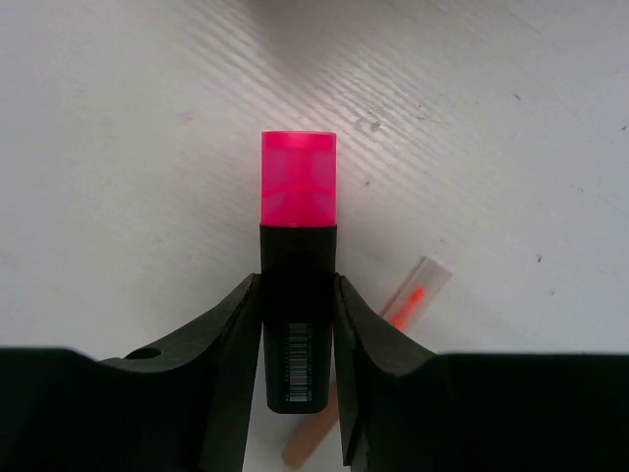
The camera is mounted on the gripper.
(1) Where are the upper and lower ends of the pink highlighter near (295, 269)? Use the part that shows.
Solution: (297, 131) and (294, 413)
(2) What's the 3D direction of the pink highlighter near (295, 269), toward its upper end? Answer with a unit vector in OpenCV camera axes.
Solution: (0.02, -0.99, -0.11)
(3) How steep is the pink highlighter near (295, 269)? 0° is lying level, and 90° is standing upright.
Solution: 4 degrees.
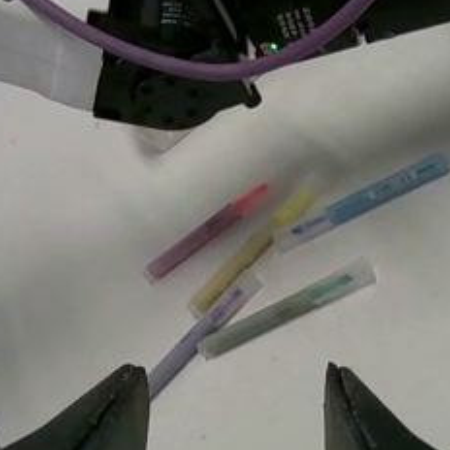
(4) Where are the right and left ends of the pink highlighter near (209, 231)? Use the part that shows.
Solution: (271, 185) and (146, 276)
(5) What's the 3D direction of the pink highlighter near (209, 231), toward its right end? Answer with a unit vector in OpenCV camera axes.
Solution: (0.78, -0.57, -0.27)
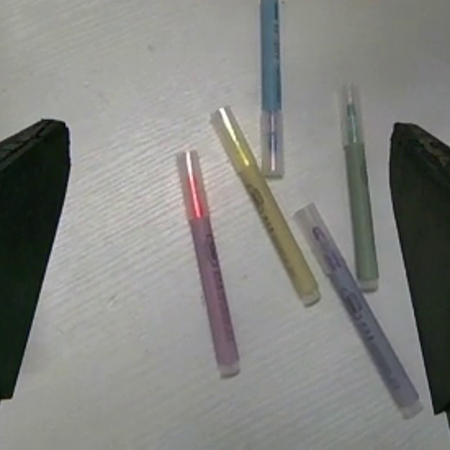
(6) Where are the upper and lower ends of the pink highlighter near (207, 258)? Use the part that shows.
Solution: (185, 151) and (231, 375)
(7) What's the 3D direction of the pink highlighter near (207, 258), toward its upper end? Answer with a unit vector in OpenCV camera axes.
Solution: (-0.22, -0.97, 0.14)
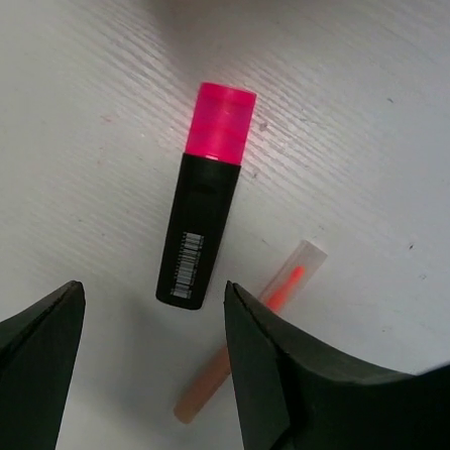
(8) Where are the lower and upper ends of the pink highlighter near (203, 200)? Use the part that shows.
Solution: (180, 307) and (227, 87)
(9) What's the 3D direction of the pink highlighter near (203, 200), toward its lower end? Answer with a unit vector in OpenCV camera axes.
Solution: (-0.22, 0.96, 0.18)
